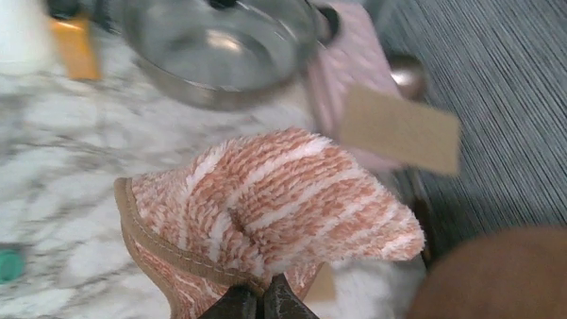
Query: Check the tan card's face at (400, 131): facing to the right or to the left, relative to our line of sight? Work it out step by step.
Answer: Normal (right, down, forward): [0.14, -0.57, -0.81]
Result: Right.
